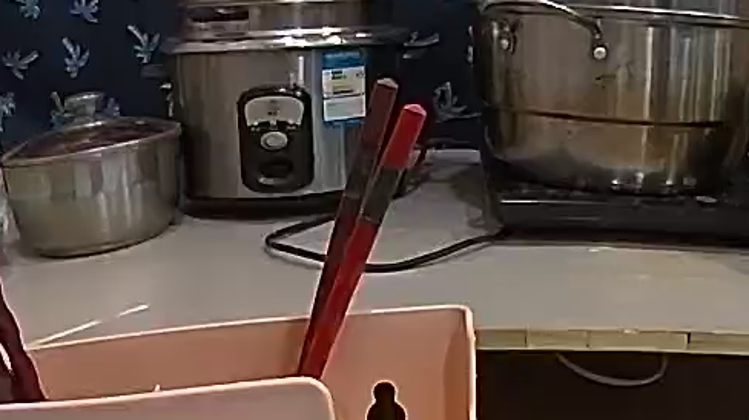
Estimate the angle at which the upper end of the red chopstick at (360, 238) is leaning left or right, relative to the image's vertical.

right by 23°

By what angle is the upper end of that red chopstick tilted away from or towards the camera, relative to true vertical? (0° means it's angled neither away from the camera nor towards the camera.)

towards by 4°

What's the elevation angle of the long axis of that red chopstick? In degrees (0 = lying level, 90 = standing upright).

65°

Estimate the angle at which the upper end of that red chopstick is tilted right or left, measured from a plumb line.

right by 25°

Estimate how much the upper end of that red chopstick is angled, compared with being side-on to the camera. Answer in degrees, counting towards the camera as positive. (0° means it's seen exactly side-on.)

17

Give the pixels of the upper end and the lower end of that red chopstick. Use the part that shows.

(419, 104) and (304, 376)

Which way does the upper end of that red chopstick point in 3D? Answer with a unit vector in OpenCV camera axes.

(0.37, -0.89, -0.26)

